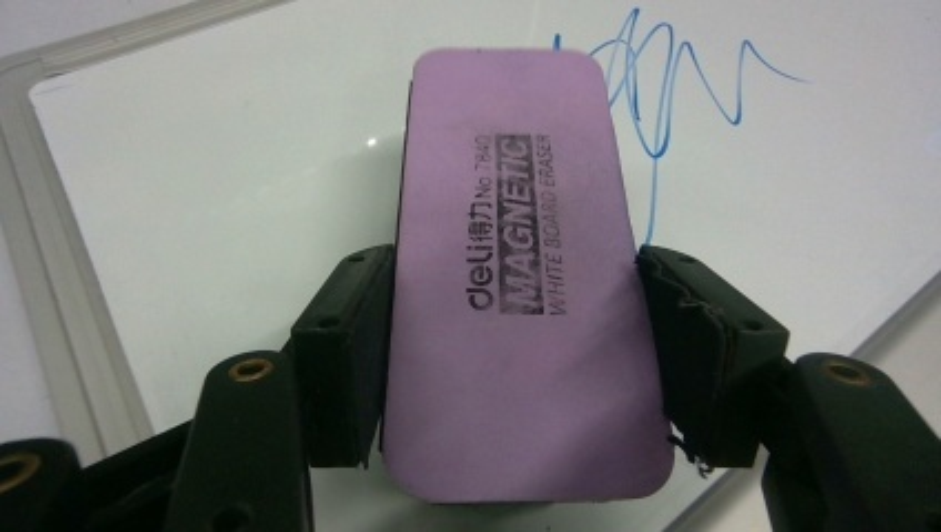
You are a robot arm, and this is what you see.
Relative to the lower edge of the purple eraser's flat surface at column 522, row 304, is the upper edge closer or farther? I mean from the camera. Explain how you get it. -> Normal (right, down, forward): x=0.03, y=-0.41, z=-0.91
Result: farther
